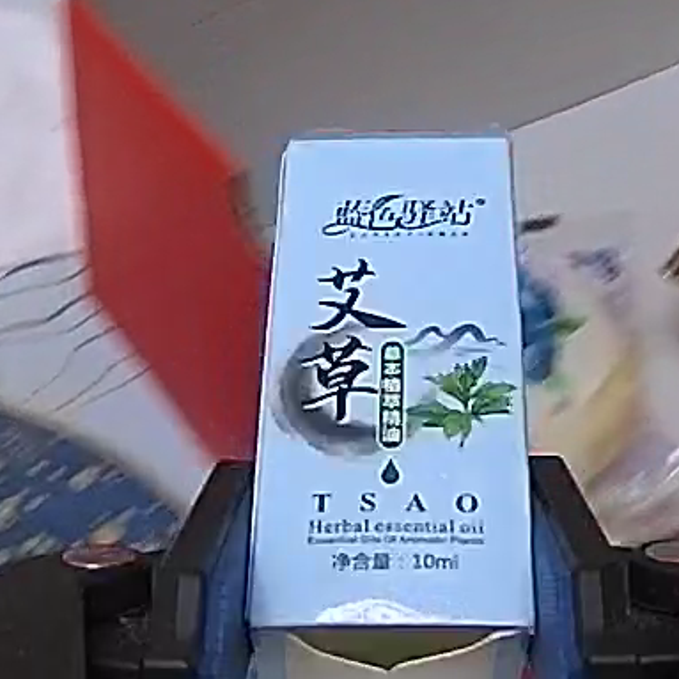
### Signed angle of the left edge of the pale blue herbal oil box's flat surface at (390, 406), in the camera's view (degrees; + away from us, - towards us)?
3

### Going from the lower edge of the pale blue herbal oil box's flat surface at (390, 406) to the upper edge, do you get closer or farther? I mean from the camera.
Farther

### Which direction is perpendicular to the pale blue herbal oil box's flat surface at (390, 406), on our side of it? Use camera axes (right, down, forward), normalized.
(-0.07, -0.59, -0.80)

